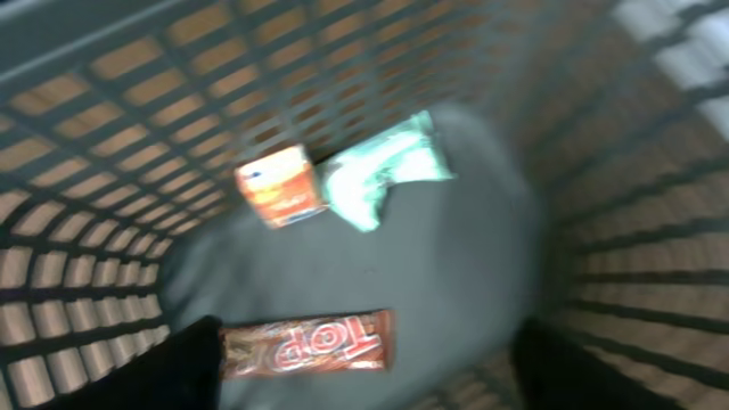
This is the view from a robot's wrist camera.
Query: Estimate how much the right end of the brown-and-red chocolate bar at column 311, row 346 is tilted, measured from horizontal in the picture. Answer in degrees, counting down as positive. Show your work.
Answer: Ends: right column 396, row 336; left column 219, row 356
Result: -7
